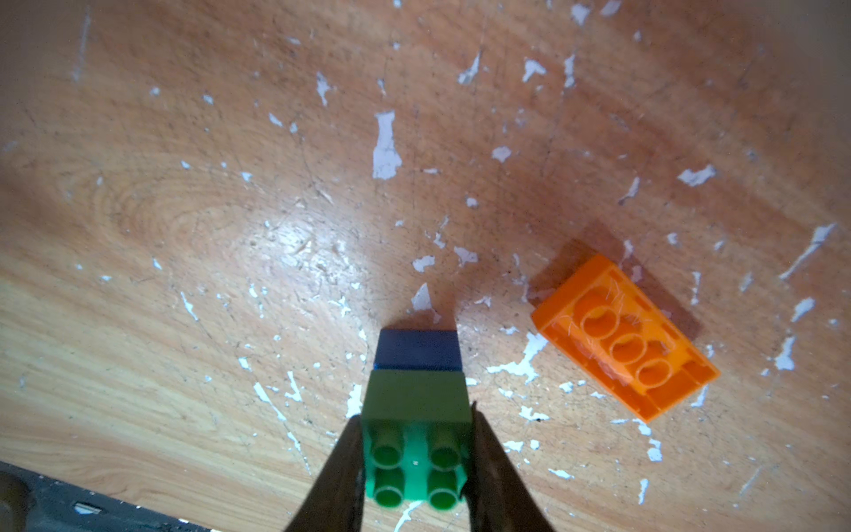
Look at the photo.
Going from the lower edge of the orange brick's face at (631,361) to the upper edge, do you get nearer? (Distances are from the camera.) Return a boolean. true
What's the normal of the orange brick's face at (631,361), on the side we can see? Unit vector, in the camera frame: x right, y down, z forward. x=-0.01, y=0.43, z=-0.90
